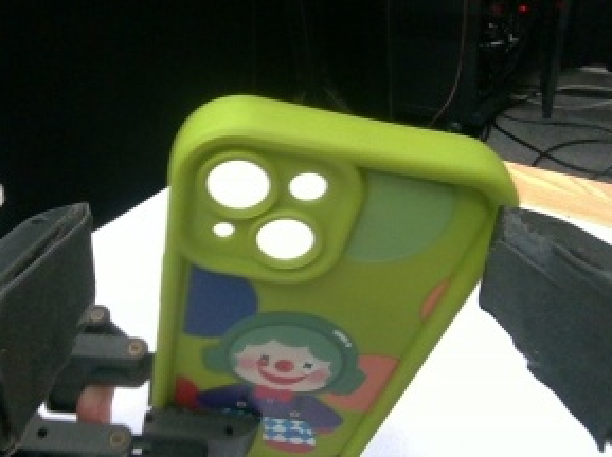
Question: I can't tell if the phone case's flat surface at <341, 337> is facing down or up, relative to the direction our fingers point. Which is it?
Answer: Down.

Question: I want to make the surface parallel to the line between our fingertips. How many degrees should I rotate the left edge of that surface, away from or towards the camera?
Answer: Turn it towards the camera by 6 deg.

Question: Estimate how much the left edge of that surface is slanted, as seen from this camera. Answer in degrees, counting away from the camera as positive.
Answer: -4

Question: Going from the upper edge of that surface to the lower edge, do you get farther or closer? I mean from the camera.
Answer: Farther.

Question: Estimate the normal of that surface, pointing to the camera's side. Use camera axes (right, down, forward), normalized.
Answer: [0.00, 0.66, -0.75]

